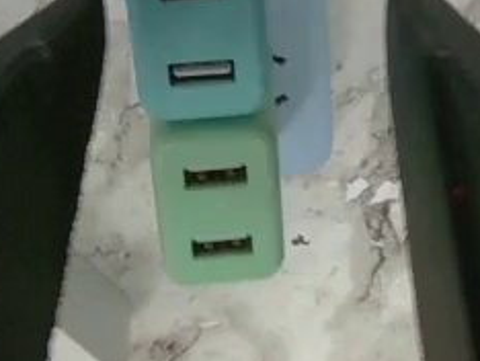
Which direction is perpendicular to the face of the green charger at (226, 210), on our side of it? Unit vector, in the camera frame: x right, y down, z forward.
[0.03, 0.63, -0.78]
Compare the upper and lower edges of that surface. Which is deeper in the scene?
Lower.
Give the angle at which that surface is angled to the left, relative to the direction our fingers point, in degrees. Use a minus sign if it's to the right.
-4
